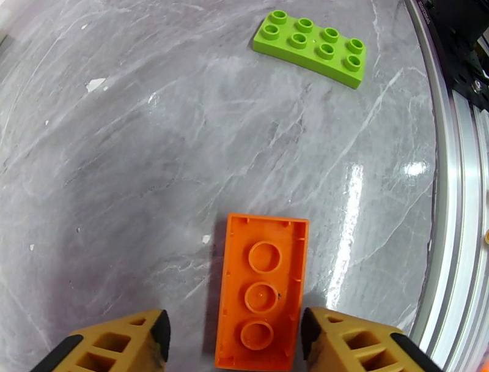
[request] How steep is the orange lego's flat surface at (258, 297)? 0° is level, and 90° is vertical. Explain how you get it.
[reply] Normal (right, down, forward): [-0.01, -0.24, -0.97]
Up: [0.01, -0.21, -0.98]
Result: 2°
